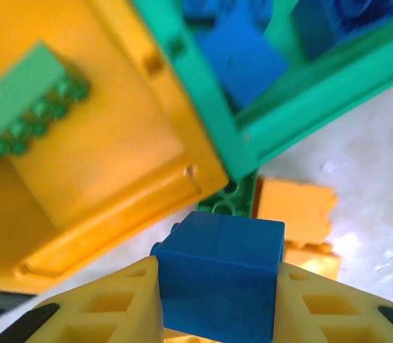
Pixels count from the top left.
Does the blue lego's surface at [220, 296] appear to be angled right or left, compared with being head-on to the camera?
Left.
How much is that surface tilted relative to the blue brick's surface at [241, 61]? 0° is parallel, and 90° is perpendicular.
18 degrees.
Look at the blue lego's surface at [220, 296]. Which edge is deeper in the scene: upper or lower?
Lower.
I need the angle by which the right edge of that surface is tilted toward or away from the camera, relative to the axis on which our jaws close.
12 degrees toward.
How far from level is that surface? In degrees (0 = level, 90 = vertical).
17 degrees.
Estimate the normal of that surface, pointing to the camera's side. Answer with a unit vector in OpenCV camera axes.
x=-0.28, y=0.22, z=-0.93
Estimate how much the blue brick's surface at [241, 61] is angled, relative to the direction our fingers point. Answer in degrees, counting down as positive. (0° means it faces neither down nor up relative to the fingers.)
-21
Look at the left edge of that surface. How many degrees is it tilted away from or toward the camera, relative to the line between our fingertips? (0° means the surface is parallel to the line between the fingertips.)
4 degrees toward.
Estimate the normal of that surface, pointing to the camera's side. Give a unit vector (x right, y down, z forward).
x=-0.01, y=0.08, z=-1.00
